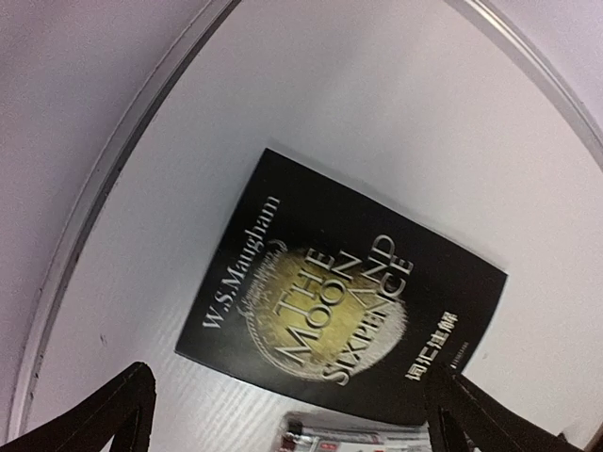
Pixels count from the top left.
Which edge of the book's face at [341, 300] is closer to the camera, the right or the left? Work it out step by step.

Normal (right, down, forward): x=0.14, y=0.08, z=-0.99
Result: left

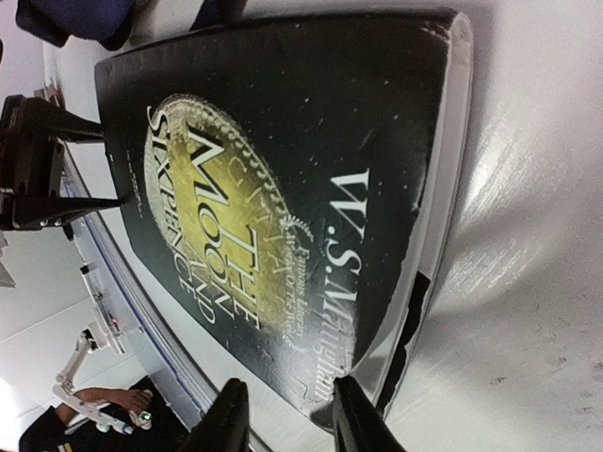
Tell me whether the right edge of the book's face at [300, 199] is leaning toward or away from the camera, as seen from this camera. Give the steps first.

Normal (right, down, forward): x=-0.64, y=0.36, z=-0.68
Result: toward

